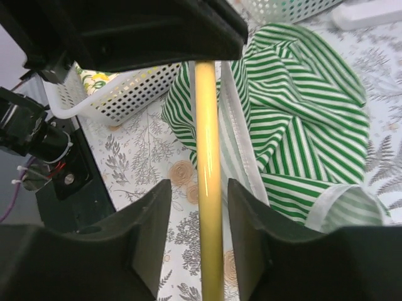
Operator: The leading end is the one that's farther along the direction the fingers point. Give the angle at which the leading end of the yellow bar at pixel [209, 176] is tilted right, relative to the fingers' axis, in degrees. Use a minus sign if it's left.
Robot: -2
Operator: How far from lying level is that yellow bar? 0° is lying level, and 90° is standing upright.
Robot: 16 deg
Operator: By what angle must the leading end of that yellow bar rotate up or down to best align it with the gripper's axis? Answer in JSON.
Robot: {"turn": "down", "degrees": 31}
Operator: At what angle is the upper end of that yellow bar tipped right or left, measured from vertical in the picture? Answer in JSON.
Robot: {"direction": "left", "degrees": 2}
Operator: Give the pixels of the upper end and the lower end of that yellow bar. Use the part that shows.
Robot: [205, 61] and [213, 300]
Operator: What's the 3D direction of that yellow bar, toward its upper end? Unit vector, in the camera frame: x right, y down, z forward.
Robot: (-0.03, -0.98, 0.17)
